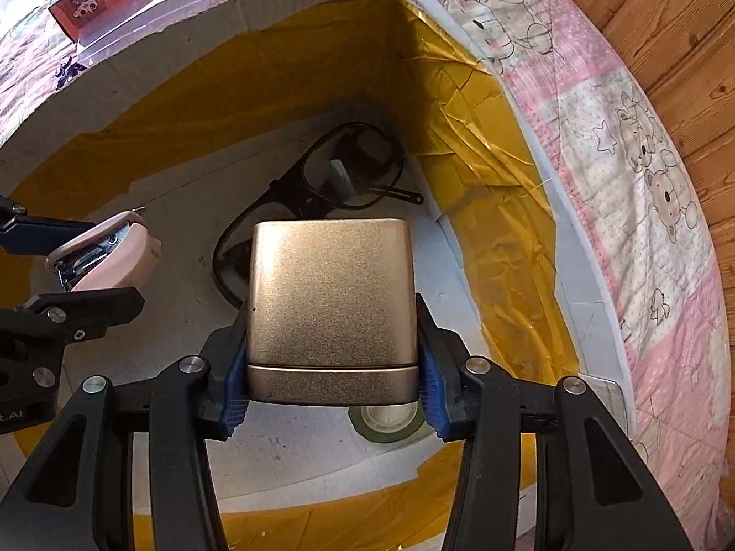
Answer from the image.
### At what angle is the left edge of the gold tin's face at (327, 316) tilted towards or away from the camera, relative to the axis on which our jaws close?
Away from the camera by 5 degrees

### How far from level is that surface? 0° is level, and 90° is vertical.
7 degrees

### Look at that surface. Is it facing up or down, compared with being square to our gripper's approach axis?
Up

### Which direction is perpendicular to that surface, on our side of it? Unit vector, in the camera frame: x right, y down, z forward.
[0.01, -0.17, -0.99]

